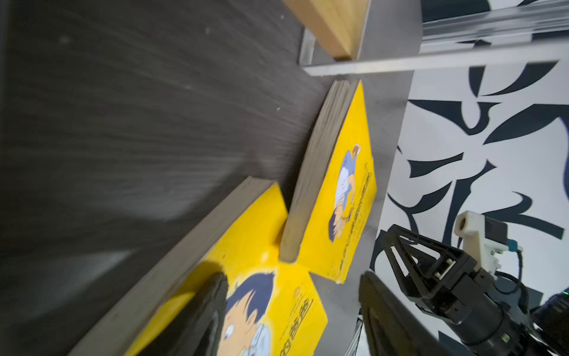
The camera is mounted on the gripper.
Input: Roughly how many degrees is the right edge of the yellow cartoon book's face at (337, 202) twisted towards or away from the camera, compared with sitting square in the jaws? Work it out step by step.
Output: Normal (right, down, forward): (0.82, 0.22, -0.53)
Line between the fingertips: (1.00, 0.00, -0.02)
Result: 56 degrees away.
